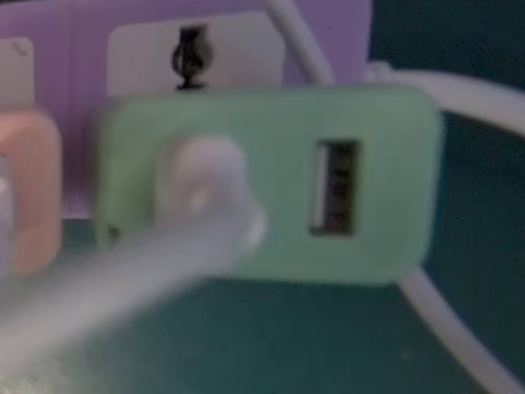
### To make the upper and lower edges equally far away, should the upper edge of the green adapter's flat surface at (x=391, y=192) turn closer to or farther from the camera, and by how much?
turn it farther from the camera by 11 degrees

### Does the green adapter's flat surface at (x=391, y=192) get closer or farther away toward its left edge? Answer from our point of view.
closer

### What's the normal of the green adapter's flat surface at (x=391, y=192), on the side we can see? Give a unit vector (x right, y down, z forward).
[0.31, 0.18, -0.93]

